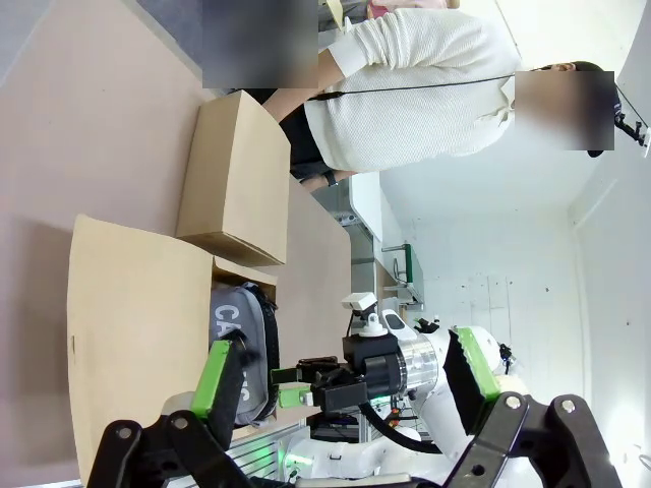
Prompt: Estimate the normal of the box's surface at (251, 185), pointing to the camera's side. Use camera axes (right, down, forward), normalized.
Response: x=0.93, y=-0.10, z=-0.35

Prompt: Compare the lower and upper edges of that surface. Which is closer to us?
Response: The lower edge.

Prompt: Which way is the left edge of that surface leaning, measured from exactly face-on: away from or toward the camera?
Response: Toward the camera.

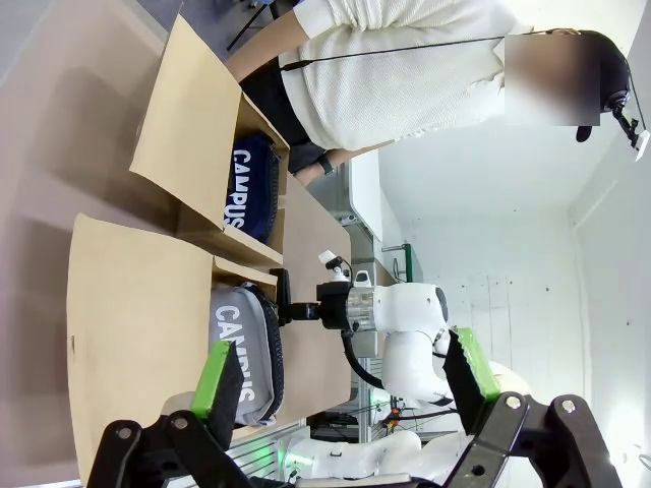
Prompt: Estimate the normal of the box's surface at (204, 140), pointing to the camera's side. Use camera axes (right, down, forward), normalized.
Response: x=0.98, y=-0.05, z=-0.20

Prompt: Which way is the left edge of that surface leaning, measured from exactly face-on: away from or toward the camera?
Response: Toward the camera.

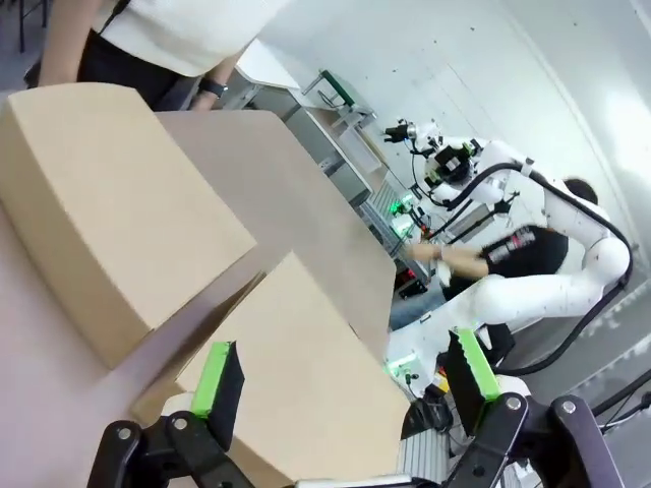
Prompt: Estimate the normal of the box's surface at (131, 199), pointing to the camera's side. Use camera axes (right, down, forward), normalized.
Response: x=0.74, y=-0.54, z=-0.40

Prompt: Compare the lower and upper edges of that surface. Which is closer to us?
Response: The lower edge.

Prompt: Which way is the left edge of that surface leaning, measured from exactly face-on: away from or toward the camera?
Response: Toward the camera.

